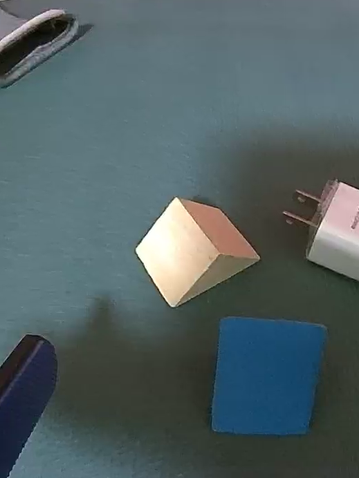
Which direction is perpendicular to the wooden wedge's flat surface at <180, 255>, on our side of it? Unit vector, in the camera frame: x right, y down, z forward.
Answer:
(-0.63, -0.12, -0.76)
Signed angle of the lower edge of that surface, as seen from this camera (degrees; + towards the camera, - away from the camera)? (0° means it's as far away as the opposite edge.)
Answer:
7
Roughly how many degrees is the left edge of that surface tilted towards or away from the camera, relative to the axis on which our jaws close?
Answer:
away from the camera by 34 degrees
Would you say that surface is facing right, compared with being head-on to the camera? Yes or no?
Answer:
no
